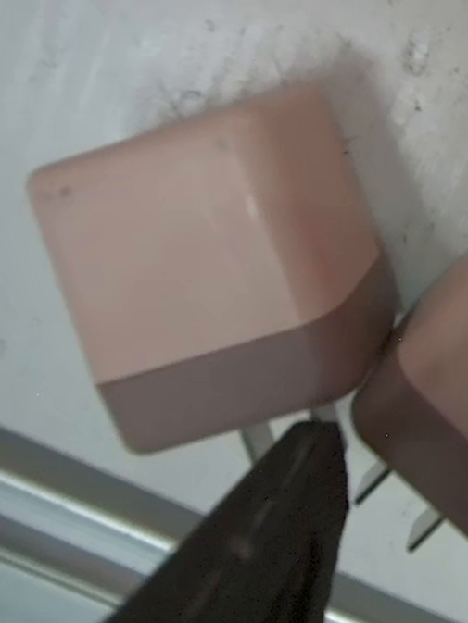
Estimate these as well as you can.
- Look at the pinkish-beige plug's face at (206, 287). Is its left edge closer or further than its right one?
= further
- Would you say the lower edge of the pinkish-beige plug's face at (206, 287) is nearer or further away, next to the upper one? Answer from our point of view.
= further away
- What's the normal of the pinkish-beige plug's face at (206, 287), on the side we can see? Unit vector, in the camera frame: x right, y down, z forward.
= (-0.43, 0.42, -0.80)
